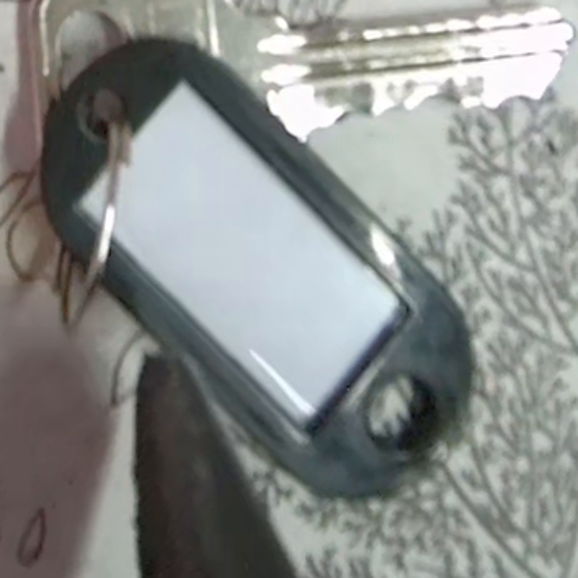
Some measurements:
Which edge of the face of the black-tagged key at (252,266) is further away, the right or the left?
Right.
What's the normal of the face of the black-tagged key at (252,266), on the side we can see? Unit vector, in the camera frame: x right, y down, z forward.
x=0.28, y=0.32, z=-0.91
